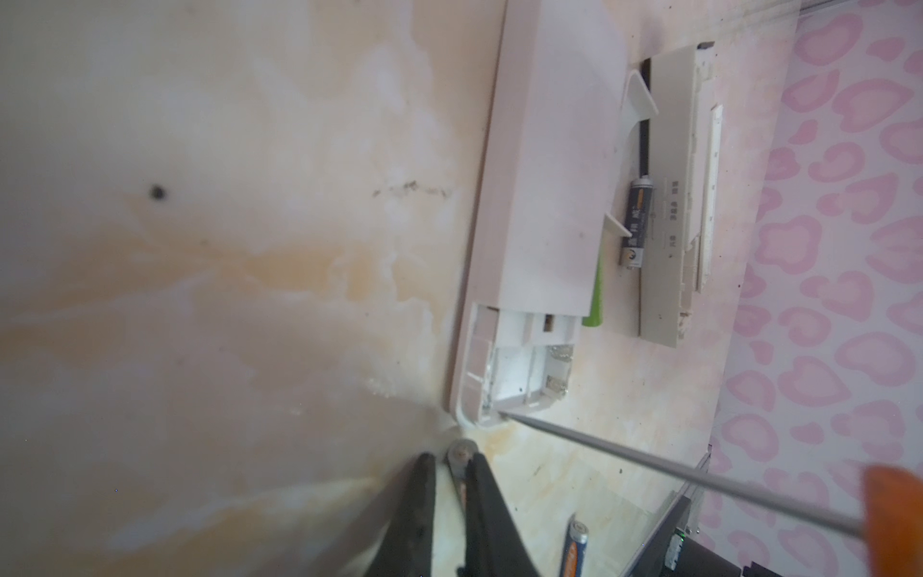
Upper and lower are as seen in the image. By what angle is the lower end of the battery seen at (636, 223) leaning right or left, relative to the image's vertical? Left by 7°
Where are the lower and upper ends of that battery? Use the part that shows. (631, 268) and (643, 175)
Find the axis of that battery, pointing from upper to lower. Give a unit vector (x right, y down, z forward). (-0.07, 0.99, 0.13)
